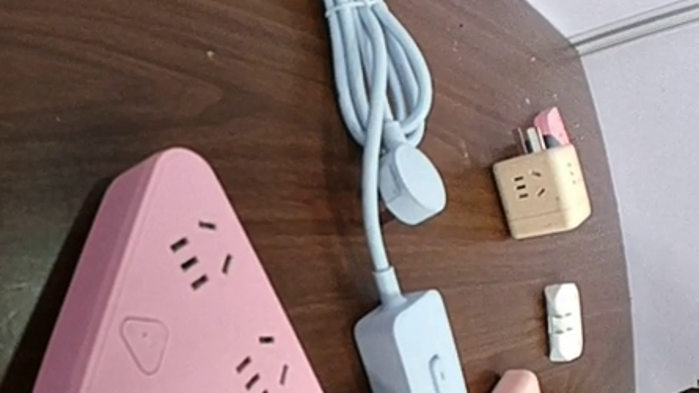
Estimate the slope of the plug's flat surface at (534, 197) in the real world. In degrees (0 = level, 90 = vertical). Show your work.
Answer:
Normal (right, down, forward): (-0.60, 0.19, -0.78)
Up: (0.74, -0.24, -0.63)
Result: 90 deg
